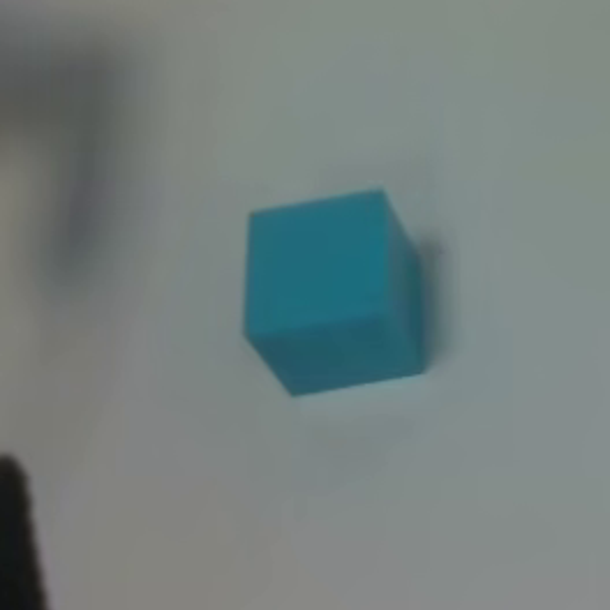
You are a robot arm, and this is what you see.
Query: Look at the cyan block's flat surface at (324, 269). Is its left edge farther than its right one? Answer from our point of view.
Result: Yes
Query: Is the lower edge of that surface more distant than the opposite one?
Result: No
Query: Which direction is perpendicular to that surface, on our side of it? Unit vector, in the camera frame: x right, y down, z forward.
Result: [-0.27, -0.50, -0.82]
